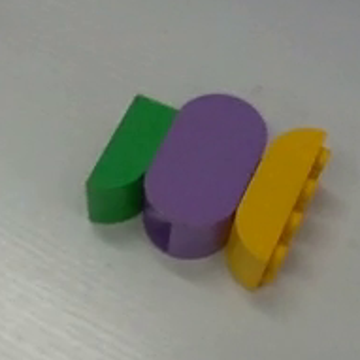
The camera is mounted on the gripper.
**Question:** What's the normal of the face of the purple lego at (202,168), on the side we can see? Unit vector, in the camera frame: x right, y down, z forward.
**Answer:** [0.07, -0.49, -0.87]

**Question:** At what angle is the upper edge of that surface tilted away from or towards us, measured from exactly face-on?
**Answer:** away from us by 30°

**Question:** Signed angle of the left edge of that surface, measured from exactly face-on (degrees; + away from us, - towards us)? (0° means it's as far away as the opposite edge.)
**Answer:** -6

